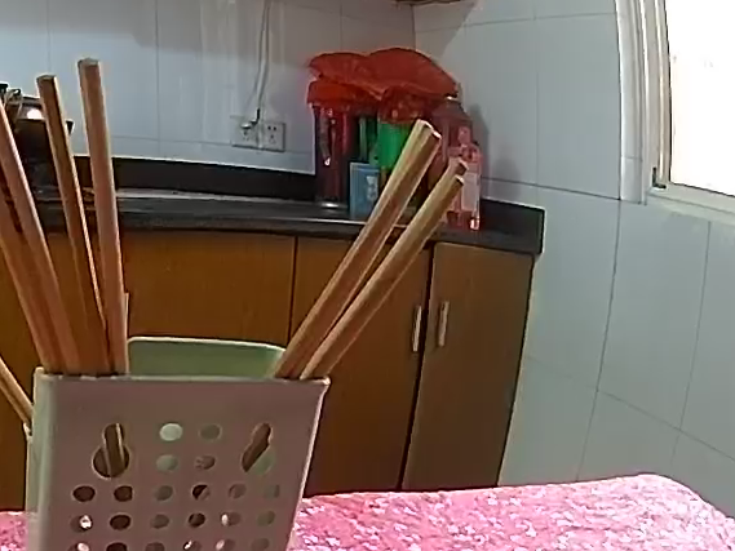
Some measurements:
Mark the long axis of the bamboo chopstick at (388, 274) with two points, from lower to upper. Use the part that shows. (307, 382) and (463, 165)
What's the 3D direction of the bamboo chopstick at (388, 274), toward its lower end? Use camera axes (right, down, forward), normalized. x=-0.61, y=0.79, z=0.09
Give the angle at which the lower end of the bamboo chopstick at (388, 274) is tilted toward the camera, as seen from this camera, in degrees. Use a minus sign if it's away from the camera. -4
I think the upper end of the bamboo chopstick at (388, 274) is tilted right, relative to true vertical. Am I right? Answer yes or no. yes
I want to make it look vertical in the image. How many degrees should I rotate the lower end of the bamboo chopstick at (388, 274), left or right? turn it 36 deg right
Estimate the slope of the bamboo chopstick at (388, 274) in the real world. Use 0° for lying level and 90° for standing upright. 60 deg
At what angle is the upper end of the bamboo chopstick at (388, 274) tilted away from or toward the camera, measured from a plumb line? 0 deg
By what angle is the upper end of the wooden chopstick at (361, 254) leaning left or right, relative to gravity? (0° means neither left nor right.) 26 deg right
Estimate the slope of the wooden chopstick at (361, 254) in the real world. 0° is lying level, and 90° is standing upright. 63 deg
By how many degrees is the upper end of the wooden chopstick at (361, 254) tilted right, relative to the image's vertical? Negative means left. 31
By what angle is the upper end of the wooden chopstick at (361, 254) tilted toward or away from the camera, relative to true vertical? 7 deg toward the camera
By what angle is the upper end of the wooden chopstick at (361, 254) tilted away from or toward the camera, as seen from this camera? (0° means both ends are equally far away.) 11 deg toward the camera
